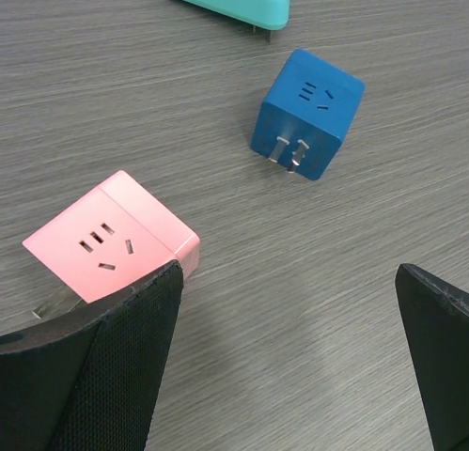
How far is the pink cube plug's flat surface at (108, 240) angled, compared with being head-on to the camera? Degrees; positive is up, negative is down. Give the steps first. Normal (right, down, forward): x=0.12, y=-0.36, z=-0.93
Result: 19
